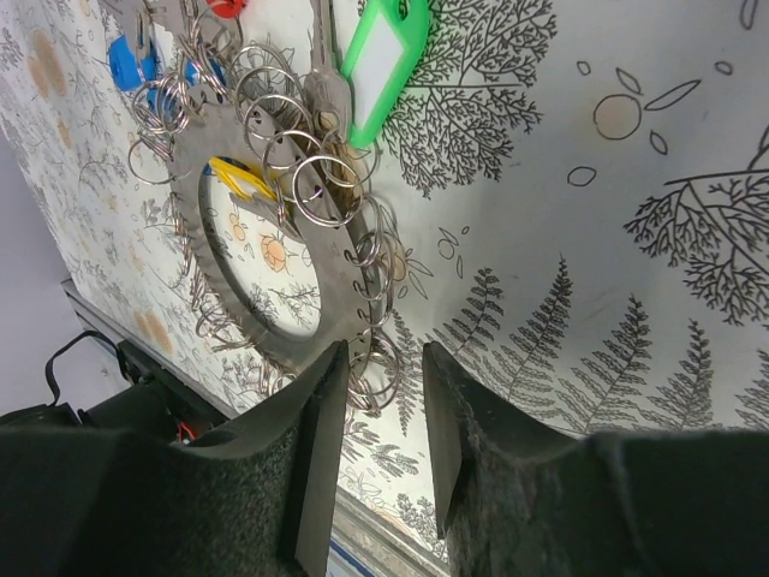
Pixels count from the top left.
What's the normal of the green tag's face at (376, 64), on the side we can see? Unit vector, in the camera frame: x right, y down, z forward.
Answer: x=-0.78, y=0.32, z=-0.54
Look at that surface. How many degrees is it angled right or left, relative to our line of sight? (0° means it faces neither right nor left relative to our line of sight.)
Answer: 53° left
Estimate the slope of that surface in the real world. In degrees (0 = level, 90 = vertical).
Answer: 9°
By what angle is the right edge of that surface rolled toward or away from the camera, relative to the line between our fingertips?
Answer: 51° toward the camera
